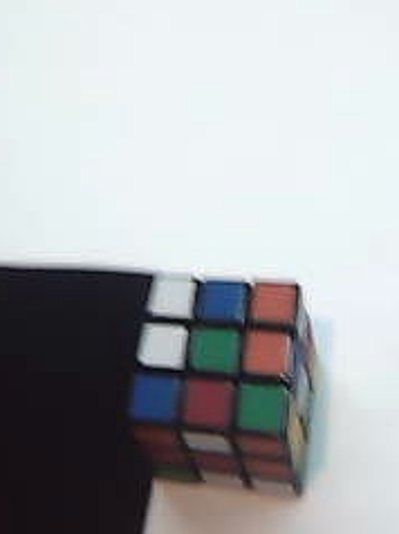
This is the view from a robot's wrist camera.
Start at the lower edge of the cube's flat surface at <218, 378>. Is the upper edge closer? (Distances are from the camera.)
no
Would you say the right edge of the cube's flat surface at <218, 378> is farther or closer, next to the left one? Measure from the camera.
closer
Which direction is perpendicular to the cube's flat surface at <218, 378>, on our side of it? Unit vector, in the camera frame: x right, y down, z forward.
x=-0.18, y=-0.50, z=-0.84
